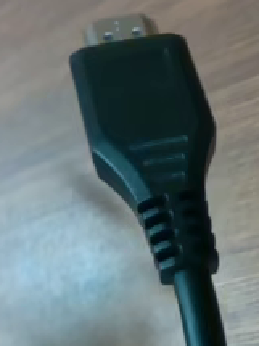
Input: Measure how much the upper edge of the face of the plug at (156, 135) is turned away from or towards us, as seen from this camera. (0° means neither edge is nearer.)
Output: away by 35 degrees
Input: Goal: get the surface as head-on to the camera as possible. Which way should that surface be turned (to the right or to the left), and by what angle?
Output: turn it right by 5 degrees
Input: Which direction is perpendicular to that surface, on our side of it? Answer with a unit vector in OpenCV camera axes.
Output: x=-0.12, y=-0.51, z=-0.85
